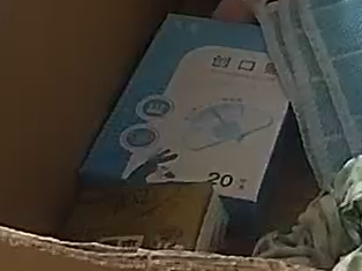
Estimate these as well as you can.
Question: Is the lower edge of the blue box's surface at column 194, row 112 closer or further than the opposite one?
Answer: closer

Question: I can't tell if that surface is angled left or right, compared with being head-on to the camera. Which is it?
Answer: left

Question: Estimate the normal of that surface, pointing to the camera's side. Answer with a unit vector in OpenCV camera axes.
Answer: (-0.14, -0.74, -0.65)

